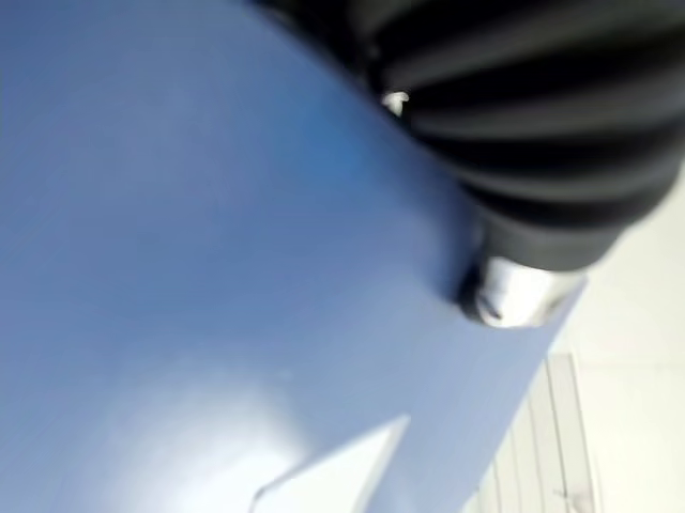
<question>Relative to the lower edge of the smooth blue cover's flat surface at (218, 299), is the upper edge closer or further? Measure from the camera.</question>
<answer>Closer</answer>
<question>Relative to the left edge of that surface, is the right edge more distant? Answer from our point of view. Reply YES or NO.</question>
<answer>YES</answer>
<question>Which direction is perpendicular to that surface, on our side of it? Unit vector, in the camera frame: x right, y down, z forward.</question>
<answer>(0.54, 0.22, -0.81)</answer>
